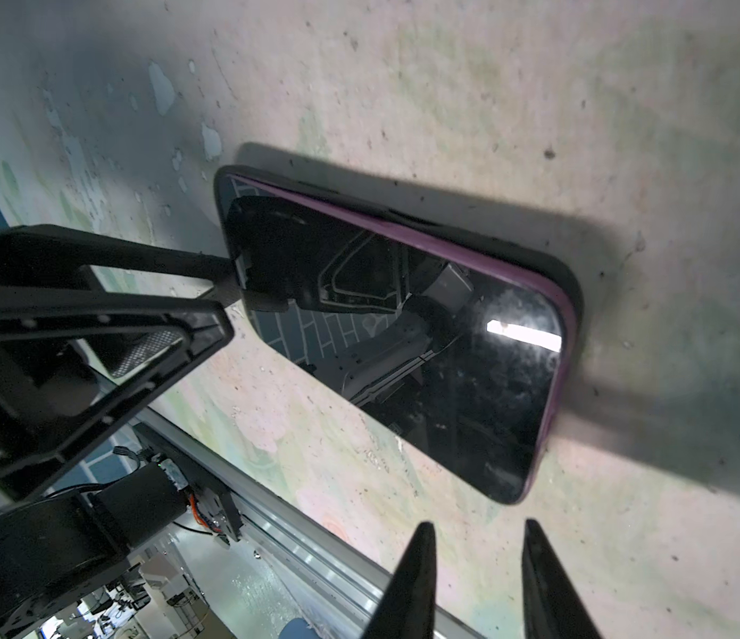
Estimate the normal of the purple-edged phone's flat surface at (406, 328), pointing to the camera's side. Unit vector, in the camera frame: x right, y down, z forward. (-0.70, 0.37, -0.61)
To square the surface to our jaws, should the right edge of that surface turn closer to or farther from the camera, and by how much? turn it farther from the camera by 31 deg
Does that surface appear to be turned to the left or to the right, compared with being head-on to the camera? to the left
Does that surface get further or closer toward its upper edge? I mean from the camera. closer
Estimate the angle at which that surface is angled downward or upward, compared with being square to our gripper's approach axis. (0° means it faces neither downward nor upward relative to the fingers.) downward by 1 deg
